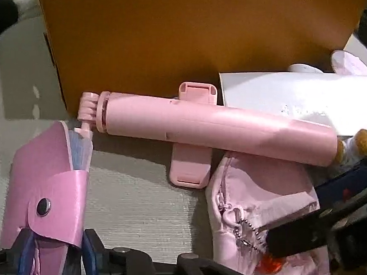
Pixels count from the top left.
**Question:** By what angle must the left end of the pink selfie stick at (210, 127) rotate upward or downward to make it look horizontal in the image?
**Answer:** turn it down by 9 degrees

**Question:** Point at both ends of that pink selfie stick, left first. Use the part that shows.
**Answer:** (78, 109) and (337, 151)

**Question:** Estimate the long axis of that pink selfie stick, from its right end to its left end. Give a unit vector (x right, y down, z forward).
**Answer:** x=-0.99, y=-0.14, z=0.02

